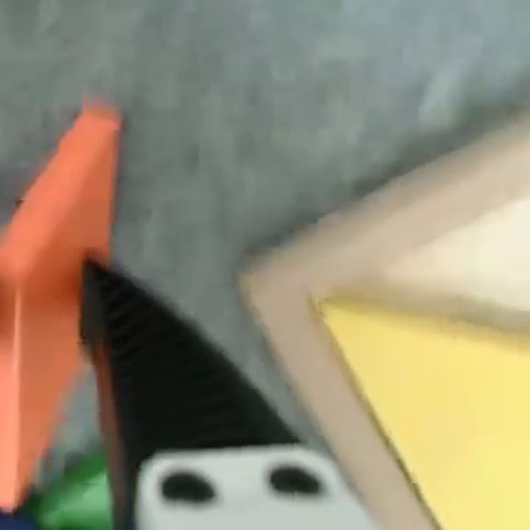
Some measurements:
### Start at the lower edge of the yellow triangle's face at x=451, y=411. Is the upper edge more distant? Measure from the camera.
No.

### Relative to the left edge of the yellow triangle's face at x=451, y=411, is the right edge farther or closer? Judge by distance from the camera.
Farther.

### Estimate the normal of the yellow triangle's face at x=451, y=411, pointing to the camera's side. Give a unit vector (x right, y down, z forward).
[0.24, 0.48, -0.84]

